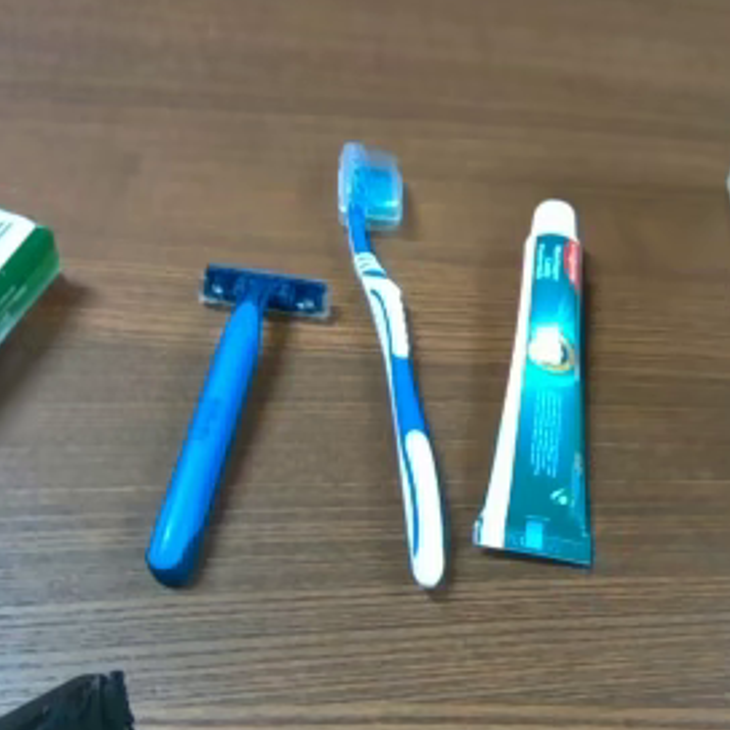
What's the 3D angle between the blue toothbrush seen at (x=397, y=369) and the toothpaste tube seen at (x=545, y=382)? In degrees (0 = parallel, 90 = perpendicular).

18°

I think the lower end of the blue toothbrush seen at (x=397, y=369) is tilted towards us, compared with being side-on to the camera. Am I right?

Yes

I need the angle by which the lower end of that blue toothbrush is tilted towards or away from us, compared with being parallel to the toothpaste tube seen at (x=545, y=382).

Towards by 8°

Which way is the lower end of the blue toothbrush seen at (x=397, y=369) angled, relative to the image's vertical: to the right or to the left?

Right

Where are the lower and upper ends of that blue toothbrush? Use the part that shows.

(x=440, y=587) and (x=353, y=142)

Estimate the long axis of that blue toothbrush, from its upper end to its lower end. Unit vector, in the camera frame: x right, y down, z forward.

[0.12, 0.73, -0.67]

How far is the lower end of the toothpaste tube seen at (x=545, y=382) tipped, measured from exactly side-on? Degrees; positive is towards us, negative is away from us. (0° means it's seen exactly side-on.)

36

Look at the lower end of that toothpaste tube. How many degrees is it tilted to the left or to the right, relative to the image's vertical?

Left by 4°

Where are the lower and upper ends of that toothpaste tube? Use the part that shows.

(x=532, y=561) and (x=558, y=202)

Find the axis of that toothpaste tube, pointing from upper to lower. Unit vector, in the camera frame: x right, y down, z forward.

[-0.17, 0.82, -0.55]

